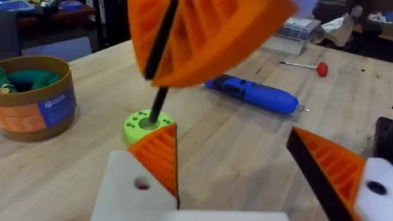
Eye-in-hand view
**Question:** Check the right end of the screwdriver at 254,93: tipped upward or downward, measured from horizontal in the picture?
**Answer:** Down

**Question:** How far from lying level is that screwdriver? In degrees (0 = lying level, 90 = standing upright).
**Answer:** 1 degree

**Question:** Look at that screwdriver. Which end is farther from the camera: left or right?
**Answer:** Left

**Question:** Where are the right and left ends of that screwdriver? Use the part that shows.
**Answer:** 308,111 and 206,77

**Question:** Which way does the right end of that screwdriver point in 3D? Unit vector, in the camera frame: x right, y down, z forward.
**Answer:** [0.85, 0.35, -0.41]

